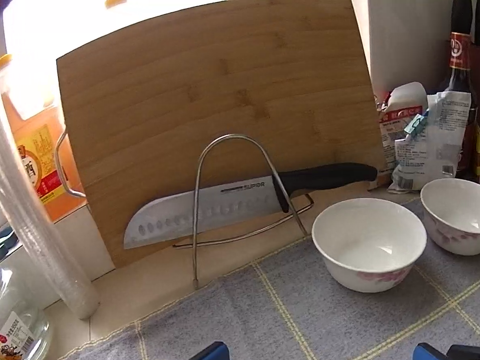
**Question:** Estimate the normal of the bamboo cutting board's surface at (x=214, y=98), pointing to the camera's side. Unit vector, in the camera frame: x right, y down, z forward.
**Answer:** x=0.21, y=0.07, z=-0.98

